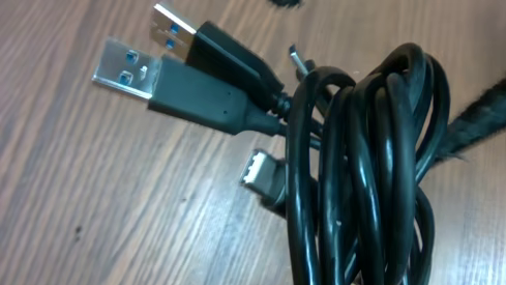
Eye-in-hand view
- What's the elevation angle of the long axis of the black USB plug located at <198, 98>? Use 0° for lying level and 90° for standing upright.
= 33°
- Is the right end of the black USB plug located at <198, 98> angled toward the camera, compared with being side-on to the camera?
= Nope
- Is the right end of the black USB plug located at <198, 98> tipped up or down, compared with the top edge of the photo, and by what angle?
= 20° down
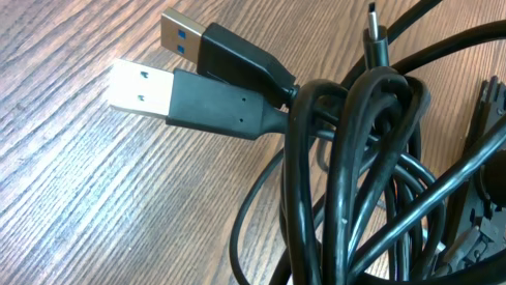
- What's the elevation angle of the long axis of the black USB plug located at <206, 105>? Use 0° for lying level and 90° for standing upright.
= 1°
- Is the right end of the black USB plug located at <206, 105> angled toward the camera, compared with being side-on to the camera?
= Nope
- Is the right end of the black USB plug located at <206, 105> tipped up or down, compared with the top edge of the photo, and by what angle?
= 13° down
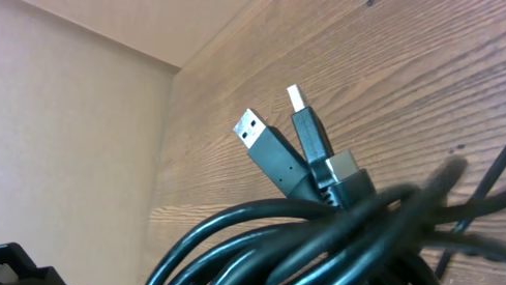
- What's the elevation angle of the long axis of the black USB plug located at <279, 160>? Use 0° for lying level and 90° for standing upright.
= 30°
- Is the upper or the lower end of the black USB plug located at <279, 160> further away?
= Upper
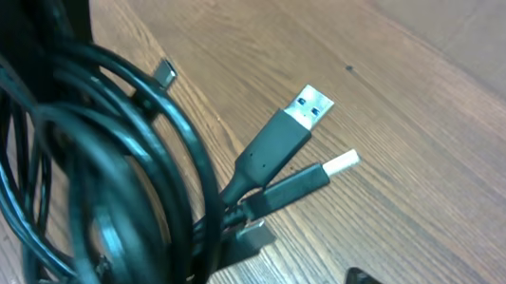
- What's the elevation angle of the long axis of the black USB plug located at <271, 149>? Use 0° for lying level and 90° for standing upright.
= 31°
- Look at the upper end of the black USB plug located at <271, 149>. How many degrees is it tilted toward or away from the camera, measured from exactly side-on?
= 3° away
